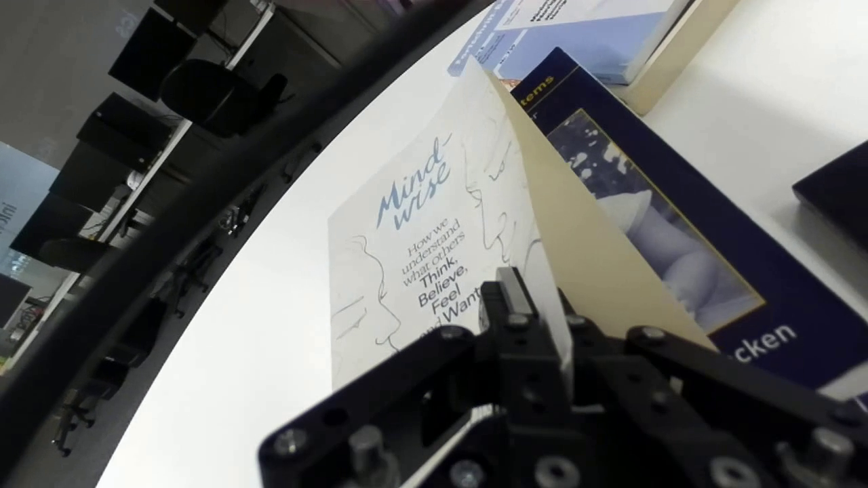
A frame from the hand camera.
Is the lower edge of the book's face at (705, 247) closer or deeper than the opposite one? closer
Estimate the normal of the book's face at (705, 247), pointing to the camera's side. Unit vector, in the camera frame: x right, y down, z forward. x=-0.68, y=-0.47, z=-0.56
